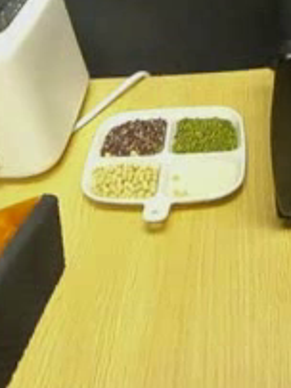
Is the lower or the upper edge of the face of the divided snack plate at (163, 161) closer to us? the lower edge
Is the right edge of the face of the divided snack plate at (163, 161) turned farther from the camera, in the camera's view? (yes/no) no
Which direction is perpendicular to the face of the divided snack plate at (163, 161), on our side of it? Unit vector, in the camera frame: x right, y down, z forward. [-0.15, -0.65, -0.74]
